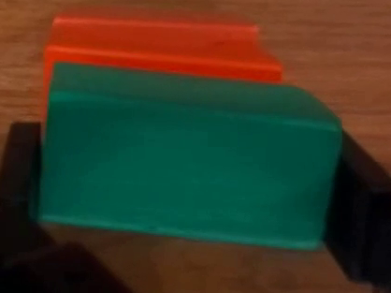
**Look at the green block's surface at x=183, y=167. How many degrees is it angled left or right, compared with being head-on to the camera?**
5° right

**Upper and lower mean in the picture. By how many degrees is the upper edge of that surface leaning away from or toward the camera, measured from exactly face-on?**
15° toward

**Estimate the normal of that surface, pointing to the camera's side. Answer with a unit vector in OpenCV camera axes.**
x=0.10, y=0.23, z=-0.97

